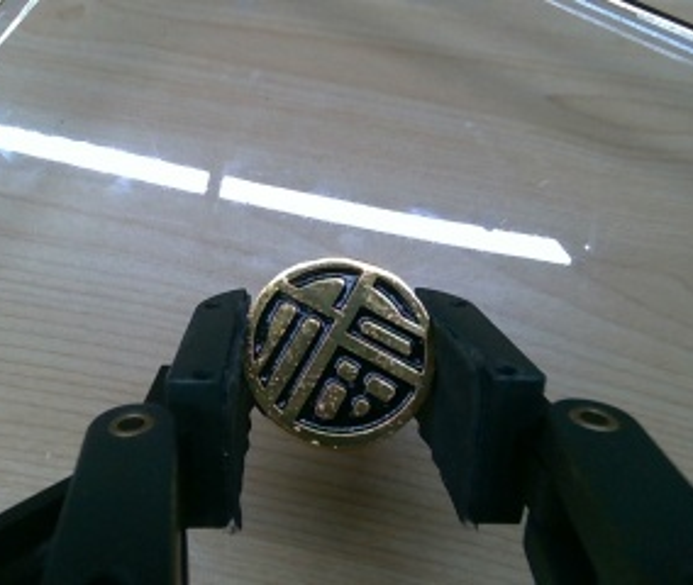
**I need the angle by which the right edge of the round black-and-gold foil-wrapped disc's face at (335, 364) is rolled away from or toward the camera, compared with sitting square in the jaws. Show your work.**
Normal (right, down, forward): [0.05, -0.23, -0.97]
Line between the fingertips: [0.99, 0.01, 0.12]
Result: 4 deg toward

